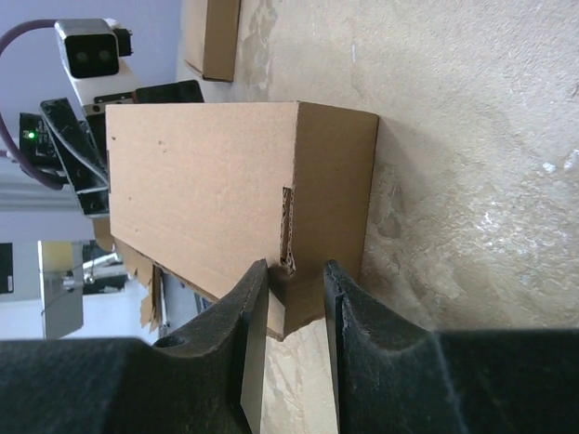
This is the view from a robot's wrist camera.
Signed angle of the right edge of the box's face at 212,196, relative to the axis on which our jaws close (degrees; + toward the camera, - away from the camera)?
43
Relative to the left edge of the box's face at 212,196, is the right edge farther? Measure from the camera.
no
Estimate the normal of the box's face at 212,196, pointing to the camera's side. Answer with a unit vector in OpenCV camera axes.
x=-0.71, y=0.10, z=-0.70
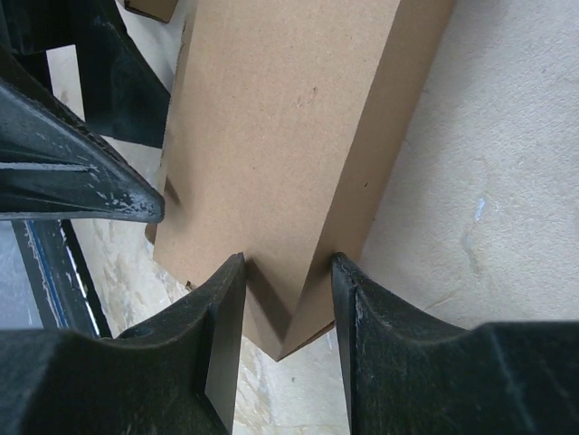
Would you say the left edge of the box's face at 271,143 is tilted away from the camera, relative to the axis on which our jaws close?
yes
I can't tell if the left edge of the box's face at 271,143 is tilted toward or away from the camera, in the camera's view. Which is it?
away
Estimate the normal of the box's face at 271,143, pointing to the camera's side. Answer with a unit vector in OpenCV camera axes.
x=-0.59, y=0.09, z=-0.80
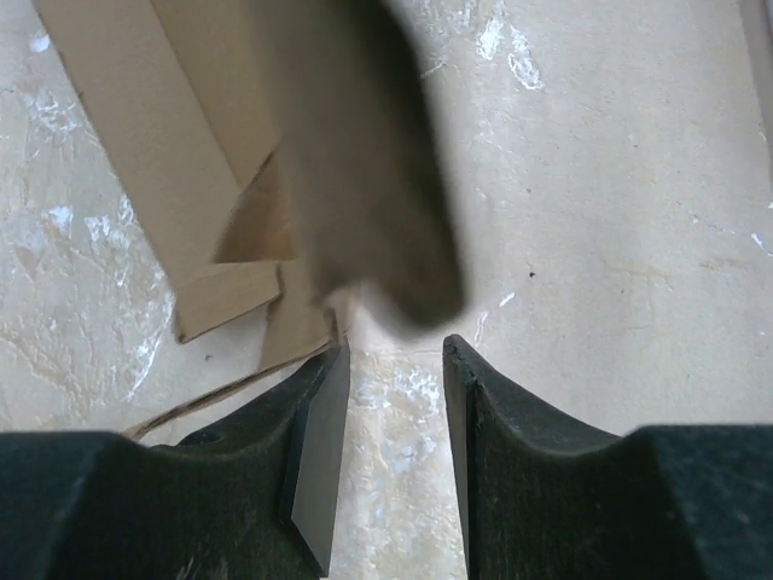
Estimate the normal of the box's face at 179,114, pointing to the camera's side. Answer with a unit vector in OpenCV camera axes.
x=0.08, y=-0.08, z=-0.99
